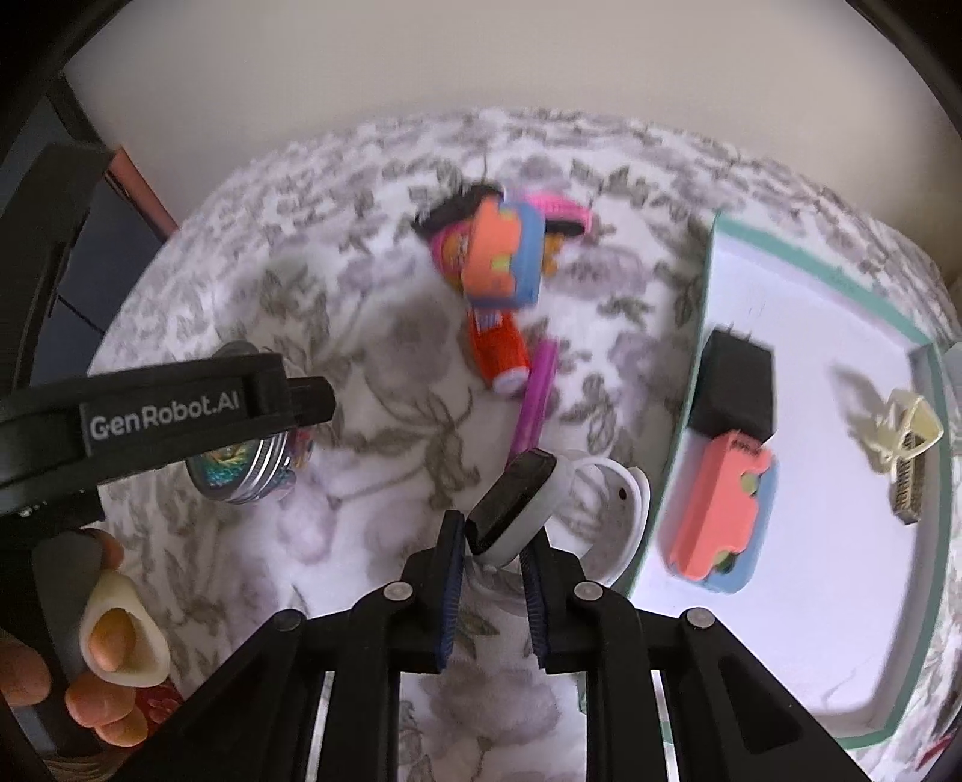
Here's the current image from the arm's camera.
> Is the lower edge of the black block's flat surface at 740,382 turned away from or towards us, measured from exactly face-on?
towards us
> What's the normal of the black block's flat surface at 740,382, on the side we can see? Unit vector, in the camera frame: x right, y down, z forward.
(-0.17, -0.52, -0.84)
